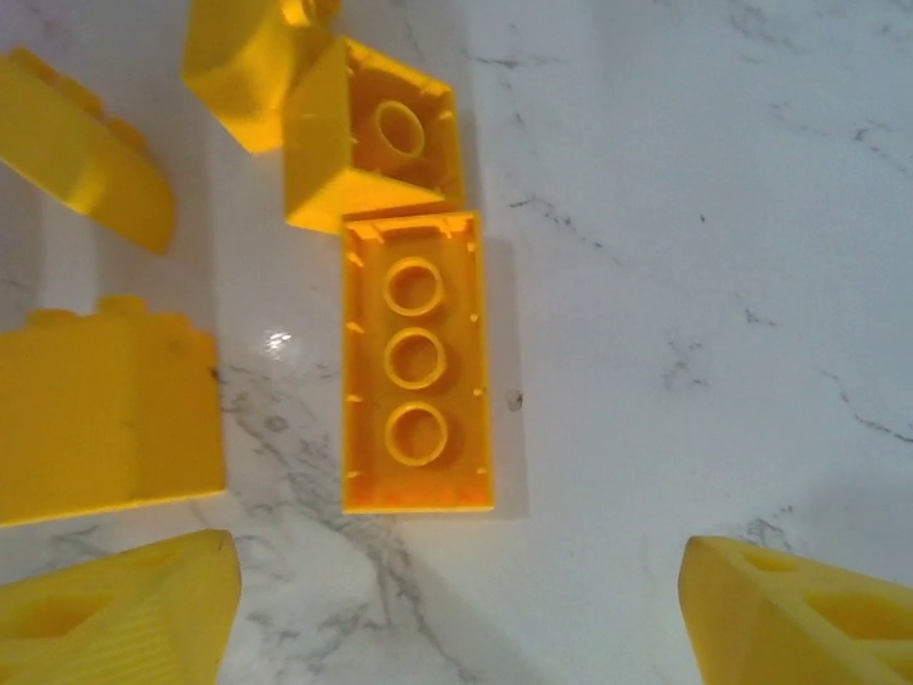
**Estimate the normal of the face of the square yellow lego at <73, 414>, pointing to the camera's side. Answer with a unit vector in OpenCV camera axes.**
[-0.13, -0.20, -0.97]

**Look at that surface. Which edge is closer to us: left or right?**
The right edge

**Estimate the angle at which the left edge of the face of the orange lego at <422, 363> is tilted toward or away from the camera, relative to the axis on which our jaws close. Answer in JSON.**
{"direction": "away", "degrees": 11}

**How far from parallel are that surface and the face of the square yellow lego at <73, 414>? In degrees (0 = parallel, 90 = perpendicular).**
5°

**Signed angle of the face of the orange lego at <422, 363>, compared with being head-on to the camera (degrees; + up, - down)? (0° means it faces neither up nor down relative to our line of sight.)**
10

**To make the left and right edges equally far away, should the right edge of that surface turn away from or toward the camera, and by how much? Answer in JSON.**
{"turn": "away", "degrees": 15}

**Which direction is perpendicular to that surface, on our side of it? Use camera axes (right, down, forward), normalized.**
[-0.21, -0.21, -0.96]

